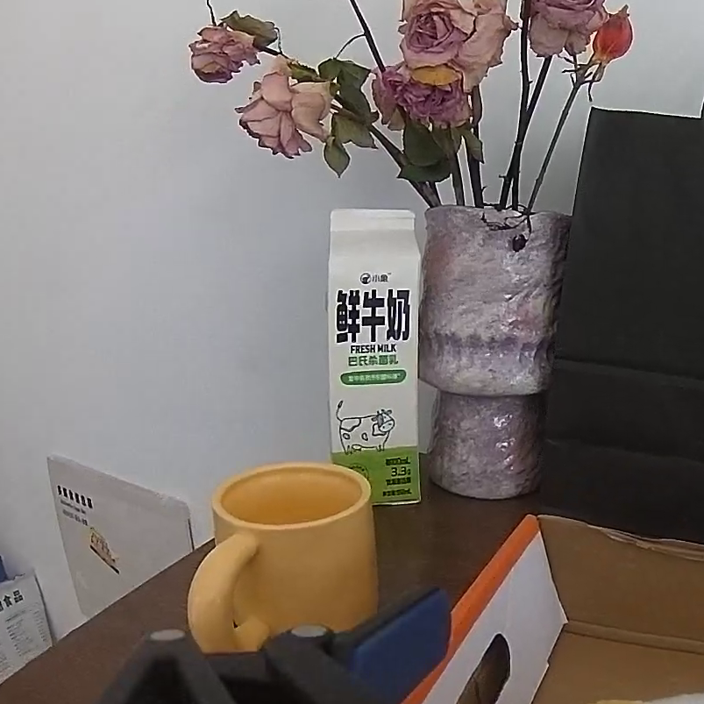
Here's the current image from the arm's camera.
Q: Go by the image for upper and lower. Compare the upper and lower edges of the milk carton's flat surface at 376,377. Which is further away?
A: Lower.
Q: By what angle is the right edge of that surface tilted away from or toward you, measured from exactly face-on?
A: Away by 6 degrees.
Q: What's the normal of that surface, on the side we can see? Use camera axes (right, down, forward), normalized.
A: [0.06, 0.16, -0.98]
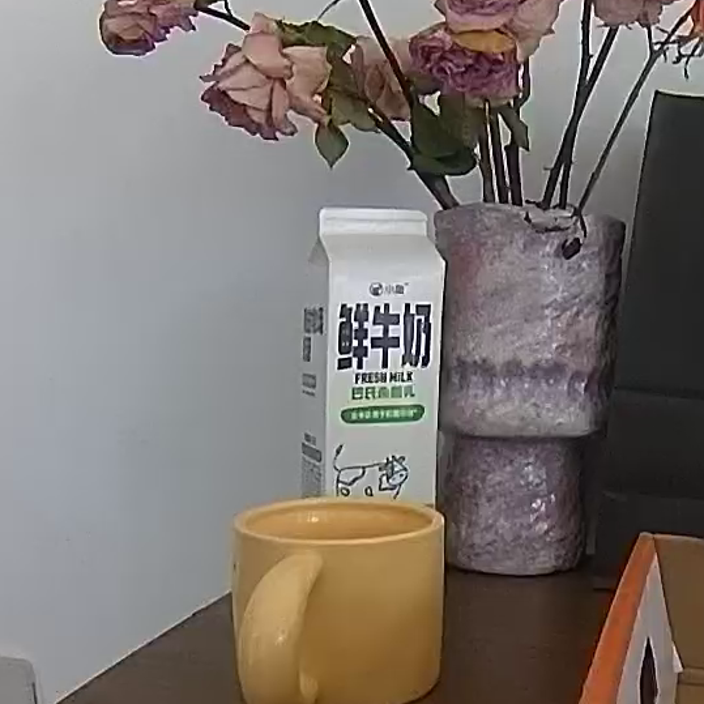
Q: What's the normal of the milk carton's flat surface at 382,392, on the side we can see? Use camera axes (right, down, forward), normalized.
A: [0.25, 0.02, -0.97]
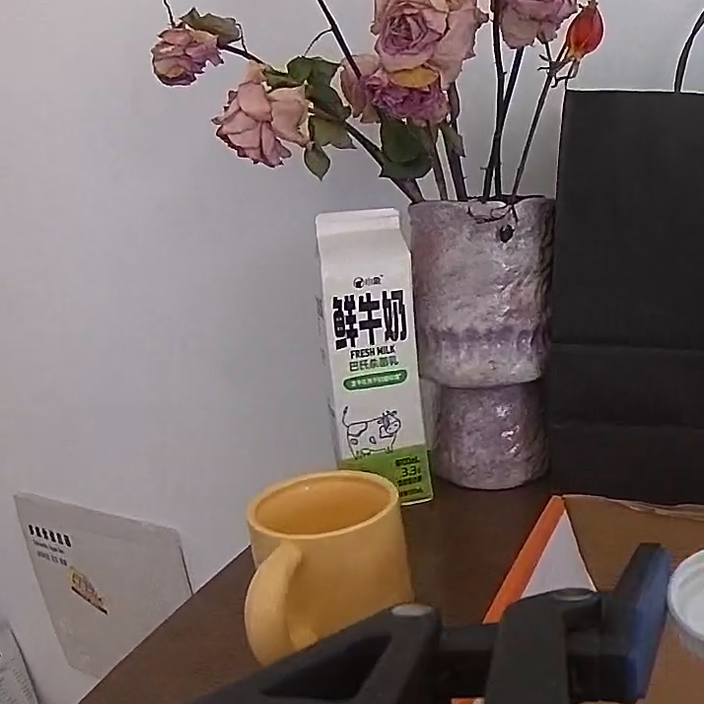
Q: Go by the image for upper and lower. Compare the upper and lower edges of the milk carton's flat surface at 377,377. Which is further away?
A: Lower.
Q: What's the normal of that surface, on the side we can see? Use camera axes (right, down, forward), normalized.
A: [0.13, 0.16, -0.98]
